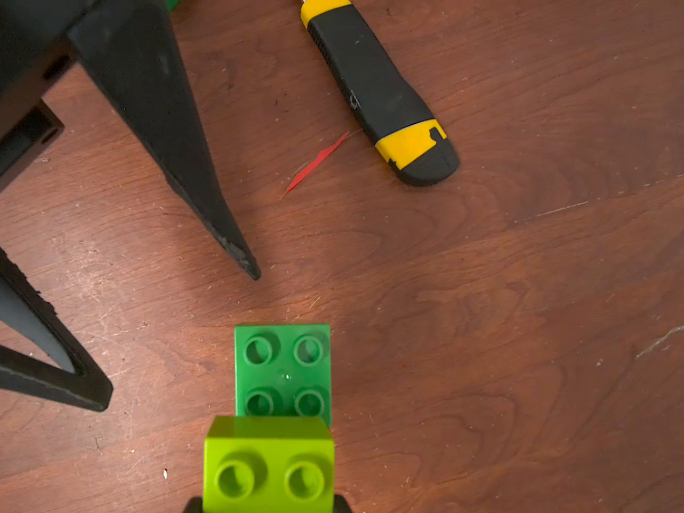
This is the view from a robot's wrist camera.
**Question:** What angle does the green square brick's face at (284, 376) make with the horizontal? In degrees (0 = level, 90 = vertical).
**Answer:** 9°

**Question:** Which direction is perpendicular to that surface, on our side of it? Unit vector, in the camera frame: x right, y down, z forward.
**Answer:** x=0.28, y=-0.24, z=-0.93

